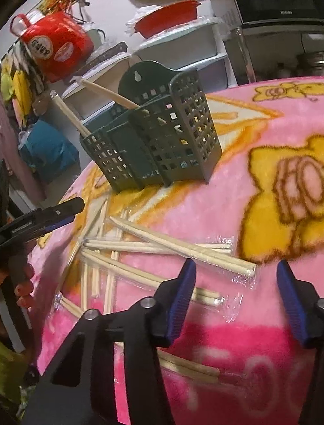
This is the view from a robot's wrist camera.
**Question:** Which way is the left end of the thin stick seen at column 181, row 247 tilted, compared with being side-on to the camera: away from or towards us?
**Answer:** away

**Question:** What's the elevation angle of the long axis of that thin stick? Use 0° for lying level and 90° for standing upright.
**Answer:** 0 deg

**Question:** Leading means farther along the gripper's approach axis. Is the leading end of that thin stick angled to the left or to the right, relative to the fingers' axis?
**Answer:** left

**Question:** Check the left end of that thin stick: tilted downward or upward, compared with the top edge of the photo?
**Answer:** up

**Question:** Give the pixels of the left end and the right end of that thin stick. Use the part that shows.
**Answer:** column 110, row 218 and column 255, row 271

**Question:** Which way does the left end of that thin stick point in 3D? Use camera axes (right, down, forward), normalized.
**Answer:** (-0.65, -0.16, 0.74)

